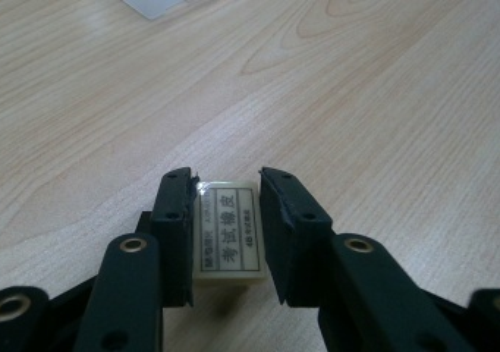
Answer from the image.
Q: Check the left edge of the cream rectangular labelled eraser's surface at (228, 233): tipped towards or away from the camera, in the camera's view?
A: Towards
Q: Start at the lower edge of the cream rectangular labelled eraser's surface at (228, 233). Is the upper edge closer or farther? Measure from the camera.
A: Farther
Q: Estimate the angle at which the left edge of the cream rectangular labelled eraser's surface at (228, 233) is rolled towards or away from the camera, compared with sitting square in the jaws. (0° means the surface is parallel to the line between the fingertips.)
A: Towards by 3 degrees
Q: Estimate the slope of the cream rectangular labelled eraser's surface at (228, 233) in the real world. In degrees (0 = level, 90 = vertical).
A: 3 degrees
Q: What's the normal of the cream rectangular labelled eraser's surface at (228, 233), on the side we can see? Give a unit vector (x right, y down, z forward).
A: [0.19, -0.55, -0.81]
